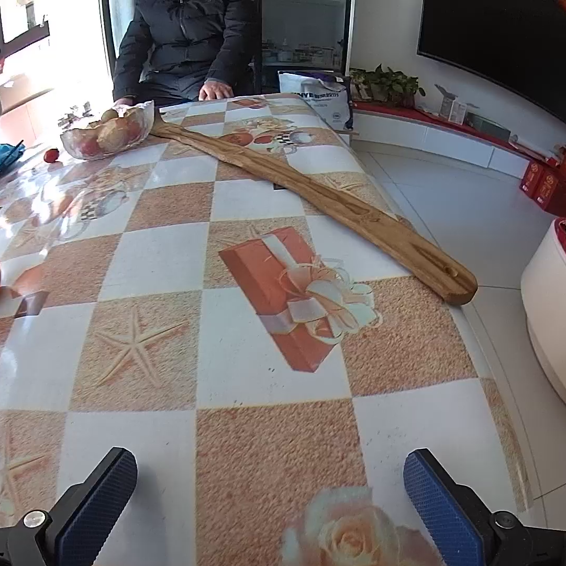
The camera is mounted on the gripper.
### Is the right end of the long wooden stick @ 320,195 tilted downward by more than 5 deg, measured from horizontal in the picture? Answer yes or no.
Yes.

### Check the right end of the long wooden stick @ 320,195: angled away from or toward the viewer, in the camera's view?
Toward the viewer.

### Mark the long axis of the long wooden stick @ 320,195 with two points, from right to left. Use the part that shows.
473,296 and 151,126

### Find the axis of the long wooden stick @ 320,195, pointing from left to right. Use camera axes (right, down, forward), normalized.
x=0.63, y=0.54, z=-0.57

